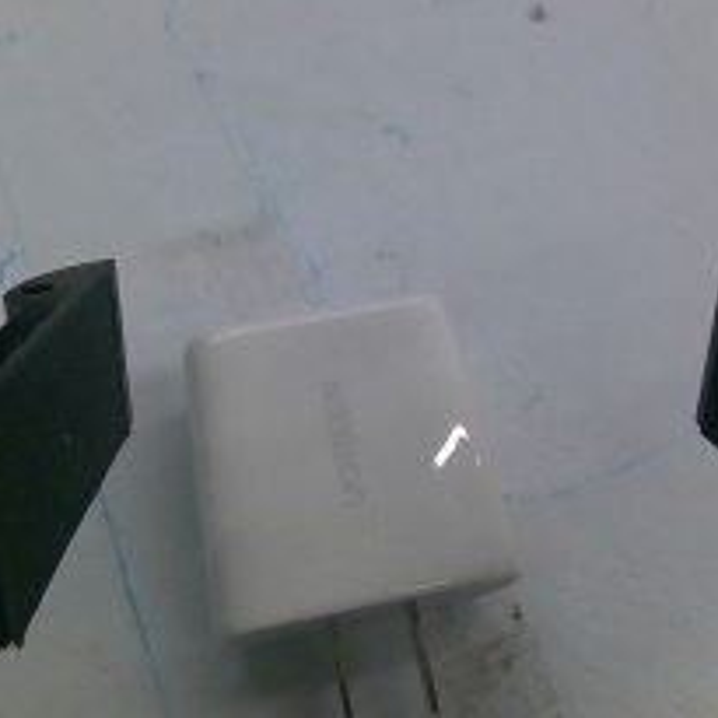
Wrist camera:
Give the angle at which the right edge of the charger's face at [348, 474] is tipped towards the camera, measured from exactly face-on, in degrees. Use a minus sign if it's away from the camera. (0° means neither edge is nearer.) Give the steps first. Normal (right, down, forward): x=0.05, y=-0.41, z=-0.91
Result: -2
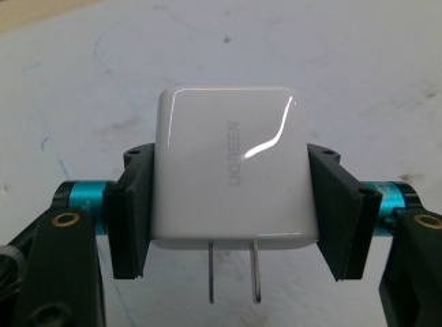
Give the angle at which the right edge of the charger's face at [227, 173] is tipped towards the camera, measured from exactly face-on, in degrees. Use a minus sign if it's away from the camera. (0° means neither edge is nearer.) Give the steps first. Normal (right, down, forward): x=0.06, y=-0.35, z=-0.93
Result: -5
